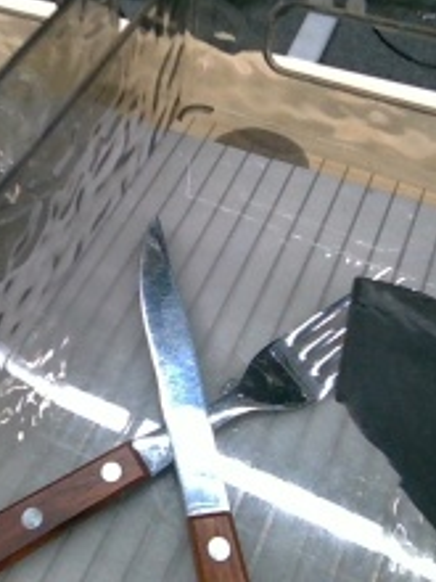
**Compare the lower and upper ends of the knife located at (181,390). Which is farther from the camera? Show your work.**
Ends: upper (145,223); lower (221,581)
Axis, lower to upper (right, down, forward): [-0.23, -0.81, 0.55]
Result: upper

